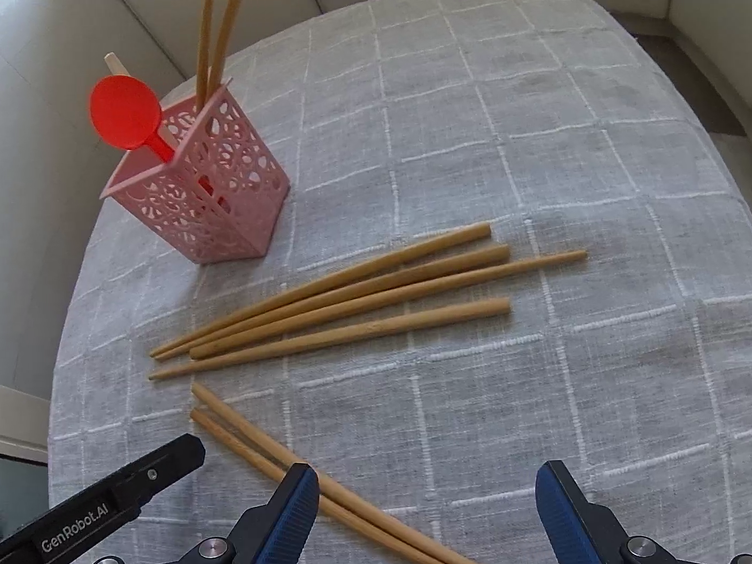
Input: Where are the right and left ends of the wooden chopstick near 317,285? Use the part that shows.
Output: 490,229 and 150,355
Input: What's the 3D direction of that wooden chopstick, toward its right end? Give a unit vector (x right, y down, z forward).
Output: [0.93, -0.30, -0.20]
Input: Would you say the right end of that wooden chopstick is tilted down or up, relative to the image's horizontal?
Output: Up.
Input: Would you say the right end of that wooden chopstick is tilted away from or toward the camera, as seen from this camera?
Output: Toward the camera.
